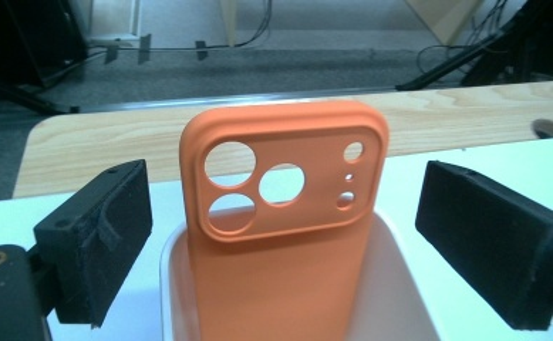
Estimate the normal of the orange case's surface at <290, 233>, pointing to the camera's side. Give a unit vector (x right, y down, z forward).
(0.27, 0.48, -0.84)
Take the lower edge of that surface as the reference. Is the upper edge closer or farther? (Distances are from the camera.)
Closer
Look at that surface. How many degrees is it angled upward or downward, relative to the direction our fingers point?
Down by 11°
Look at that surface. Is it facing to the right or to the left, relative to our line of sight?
Right
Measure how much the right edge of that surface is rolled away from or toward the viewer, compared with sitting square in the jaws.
Away by 12°
